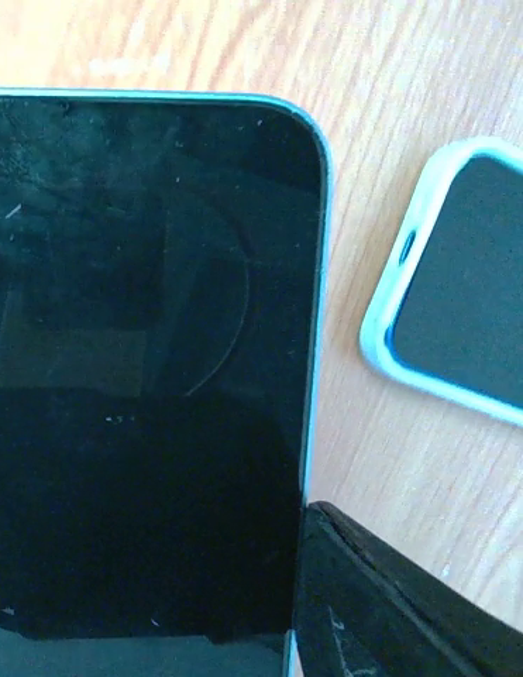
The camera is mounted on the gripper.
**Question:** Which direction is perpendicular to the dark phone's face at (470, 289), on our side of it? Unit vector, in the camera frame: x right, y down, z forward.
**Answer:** x=0.50, y=0.18, z=-0.85

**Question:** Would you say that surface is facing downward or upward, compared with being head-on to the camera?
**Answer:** downward

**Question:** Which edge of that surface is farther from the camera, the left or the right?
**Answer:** the right edge

